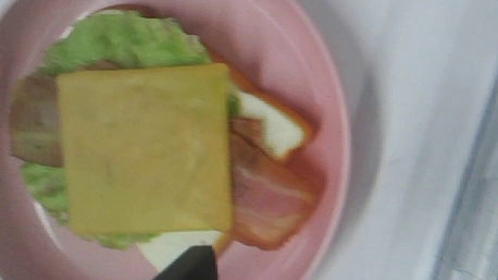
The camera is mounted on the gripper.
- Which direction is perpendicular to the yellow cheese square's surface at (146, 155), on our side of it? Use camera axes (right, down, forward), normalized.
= [-0.33, 0.15, -0.93]
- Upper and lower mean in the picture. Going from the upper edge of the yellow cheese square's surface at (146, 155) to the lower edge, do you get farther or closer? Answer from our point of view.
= Farther
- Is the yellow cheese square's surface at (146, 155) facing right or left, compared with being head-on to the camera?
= Left
